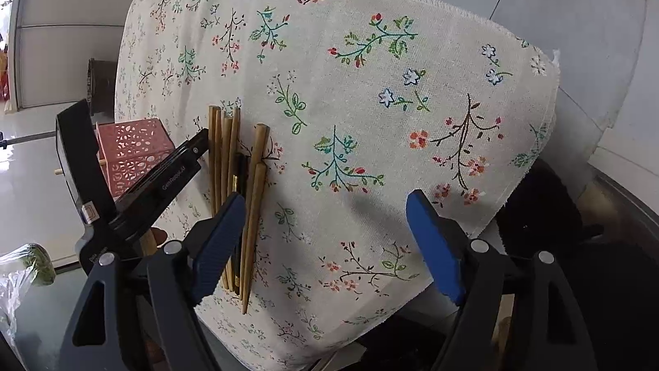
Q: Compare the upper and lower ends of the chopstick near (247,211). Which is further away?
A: lower
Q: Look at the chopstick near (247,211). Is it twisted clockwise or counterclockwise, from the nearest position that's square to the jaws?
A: clockwise
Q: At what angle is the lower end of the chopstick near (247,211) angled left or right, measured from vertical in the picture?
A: left by 6°
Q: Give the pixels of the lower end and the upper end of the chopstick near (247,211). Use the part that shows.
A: (241,299) and (260,123)
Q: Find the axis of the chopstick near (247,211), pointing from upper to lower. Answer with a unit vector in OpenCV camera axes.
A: [-0.24, 0.86, 0.46]
